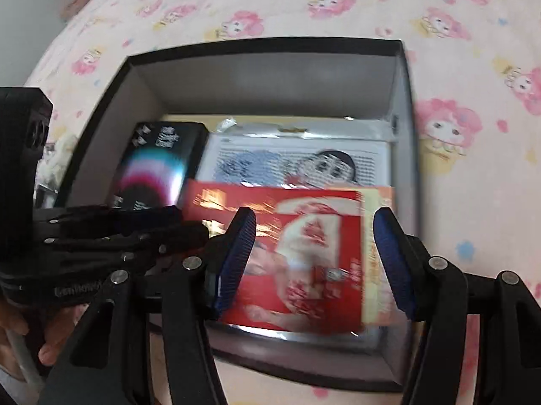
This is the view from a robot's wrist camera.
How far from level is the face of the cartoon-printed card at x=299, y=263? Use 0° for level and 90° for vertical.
2°.
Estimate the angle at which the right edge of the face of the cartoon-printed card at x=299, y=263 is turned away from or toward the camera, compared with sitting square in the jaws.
4° toward the camera.
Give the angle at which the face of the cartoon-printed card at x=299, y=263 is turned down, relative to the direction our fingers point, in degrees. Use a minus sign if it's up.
-45
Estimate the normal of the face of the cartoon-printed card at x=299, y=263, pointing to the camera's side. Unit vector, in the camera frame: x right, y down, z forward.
[-0.22, -0.29, -0.93]
